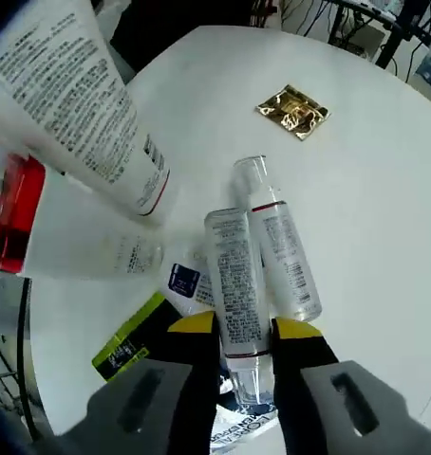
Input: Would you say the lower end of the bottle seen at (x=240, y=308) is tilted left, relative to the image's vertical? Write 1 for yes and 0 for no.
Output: 0
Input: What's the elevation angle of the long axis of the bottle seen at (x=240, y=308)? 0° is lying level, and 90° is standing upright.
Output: 4 degrees
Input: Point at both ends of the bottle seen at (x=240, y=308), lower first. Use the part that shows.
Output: (x=258, y=405) and (x=225, y=209)
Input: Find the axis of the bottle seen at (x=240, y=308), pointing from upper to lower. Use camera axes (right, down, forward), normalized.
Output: [0.13, 0.98, -0.18]
